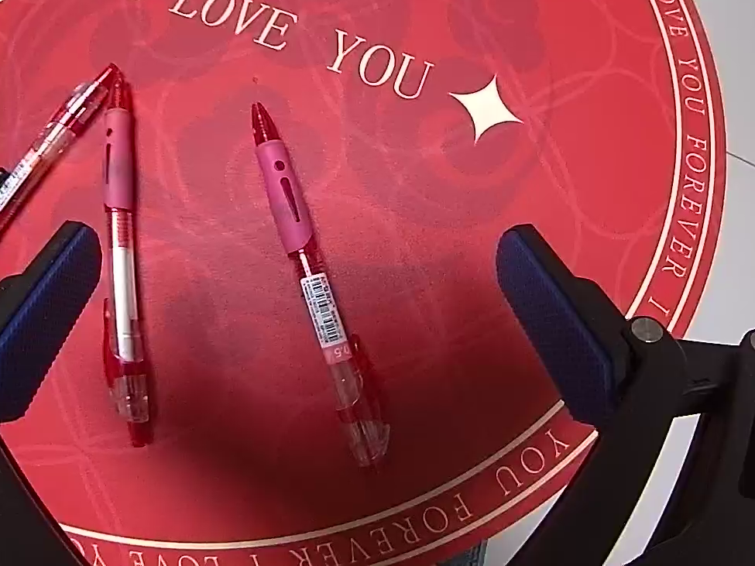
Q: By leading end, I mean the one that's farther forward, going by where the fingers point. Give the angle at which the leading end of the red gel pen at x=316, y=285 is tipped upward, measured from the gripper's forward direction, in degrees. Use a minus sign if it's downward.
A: 48
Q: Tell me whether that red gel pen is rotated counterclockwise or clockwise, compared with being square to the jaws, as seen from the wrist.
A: CCW
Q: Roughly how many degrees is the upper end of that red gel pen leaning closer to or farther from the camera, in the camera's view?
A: 3° farther
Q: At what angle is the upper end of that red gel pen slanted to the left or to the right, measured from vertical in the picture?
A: 19° left
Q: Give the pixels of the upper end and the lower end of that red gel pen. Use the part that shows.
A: x=257, y=102 and x=378, y=463
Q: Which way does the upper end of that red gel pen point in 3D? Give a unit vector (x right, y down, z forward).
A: x=-0.34, y=-0.94, z=0.01
